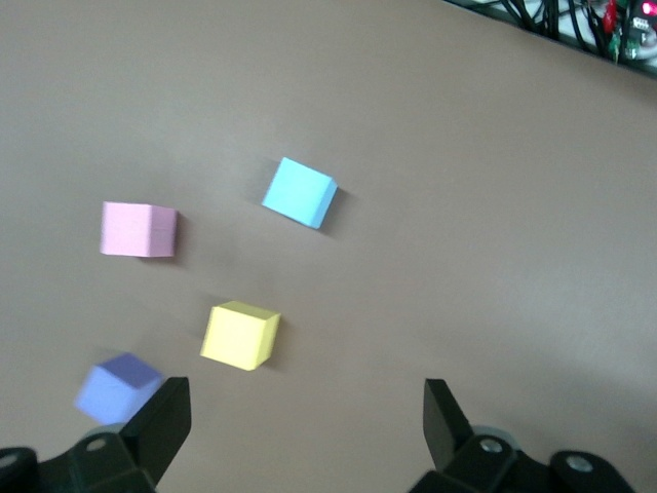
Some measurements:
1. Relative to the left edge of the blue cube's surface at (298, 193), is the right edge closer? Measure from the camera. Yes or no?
yes
